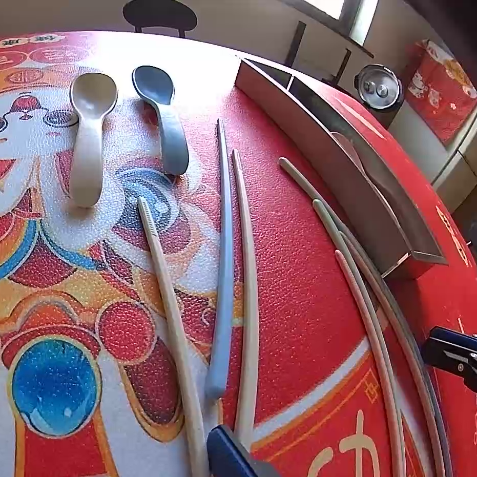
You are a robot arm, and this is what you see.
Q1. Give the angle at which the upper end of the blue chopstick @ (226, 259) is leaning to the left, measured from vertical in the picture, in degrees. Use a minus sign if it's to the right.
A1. -1

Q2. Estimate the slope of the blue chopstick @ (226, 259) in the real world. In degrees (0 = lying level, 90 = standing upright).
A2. 1°.

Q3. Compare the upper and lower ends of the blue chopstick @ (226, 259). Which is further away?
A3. Upper.

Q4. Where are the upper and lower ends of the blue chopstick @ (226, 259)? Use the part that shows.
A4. (219, 119) and (213, 400)

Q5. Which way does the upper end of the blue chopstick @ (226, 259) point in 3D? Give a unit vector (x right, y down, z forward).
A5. [0.00, -0.72, 0.69]

